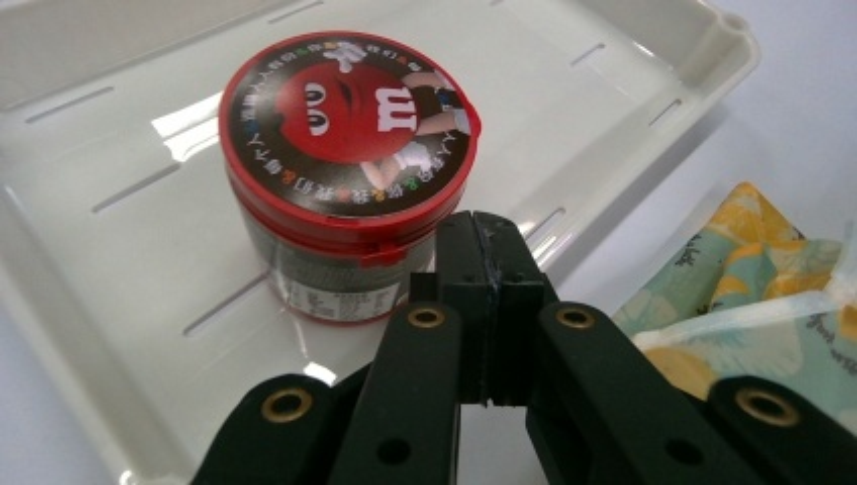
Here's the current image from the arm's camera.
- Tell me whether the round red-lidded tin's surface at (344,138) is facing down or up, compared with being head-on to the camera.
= Up.
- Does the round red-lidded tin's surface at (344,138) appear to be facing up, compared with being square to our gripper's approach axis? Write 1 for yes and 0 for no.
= 1
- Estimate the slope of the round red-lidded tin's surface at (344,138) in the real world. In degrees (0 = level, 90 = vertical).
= 2 deg.
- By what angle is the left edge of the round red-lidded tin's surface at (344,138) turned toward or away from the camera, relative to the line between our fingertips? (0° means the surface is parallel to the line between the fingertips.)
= Toward the camera by 9 deg.
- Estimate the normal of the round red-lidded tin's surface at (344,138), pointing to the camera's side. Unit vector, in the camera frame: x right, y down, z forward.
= [0.16, -0.41, -0.90]
